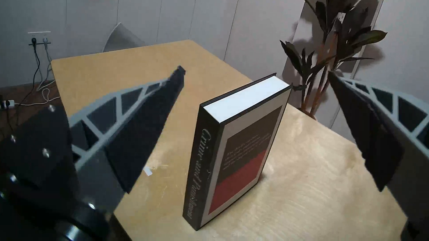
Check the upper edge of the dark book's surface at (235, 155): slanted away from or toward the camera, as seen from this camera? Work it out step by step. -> Normal (right, down, forward): [0.63, 0.59, -0.51]
Result: Toward.
